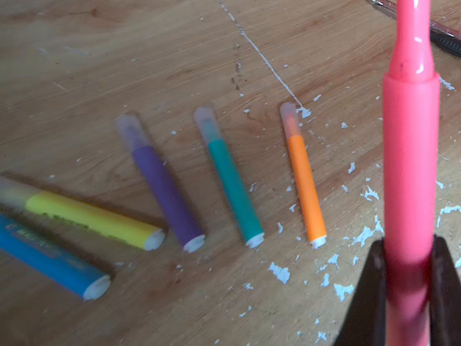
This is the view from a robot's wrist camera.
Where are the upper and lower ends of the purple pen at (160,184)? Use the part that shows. (121,115) and (197,249)
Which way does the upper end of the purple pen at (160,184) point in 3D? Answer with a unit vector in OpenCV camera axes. [-0.50, -0.79, 0.36]
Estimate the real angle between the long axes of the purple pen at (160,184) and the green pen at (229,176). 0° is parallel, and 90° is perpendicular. 8 degrees
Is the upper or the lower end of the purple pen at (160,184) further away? the upper end
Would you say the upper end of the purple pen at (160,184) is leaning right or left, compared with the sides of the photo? left
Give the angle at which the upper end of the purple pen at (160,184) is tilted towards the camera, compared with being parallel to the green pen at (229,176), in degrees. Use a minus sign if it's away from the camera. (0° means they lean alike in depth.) -2
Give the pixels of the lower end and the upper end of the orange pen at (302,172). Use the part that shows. (320,246) and (285,102)
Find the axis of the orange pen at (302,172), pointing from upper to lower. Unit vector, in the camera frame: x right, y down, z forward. [0.19, 0.94, -0.29]
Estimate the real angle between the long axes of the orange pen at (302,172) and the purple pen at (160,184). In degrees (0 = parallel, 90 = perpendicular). 20 degrees
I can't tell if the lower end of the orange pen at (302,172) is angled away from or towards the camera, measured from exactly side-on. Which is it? towards the camera
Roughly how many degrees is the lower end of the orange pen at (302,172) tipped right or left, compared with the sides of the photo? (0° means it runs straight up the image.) right by 13 degrees
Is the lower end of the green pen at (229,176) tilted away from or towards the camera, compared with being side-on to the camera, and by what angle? towards the camera by 21 degrees
